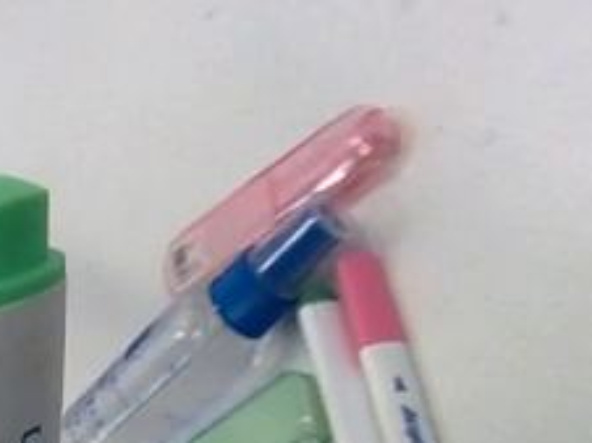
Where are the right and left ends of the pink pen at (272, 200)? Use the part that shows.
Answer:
(396, 121) and (159, 272)
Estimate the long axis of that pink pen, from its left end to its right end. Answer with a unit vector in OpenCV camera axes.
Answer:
(0.76, -0.42, -0.49)
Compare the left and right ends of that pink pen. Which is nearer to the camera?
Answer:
The right end
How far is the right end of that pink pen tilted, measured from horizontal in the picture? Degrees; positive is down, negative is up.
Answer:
-32
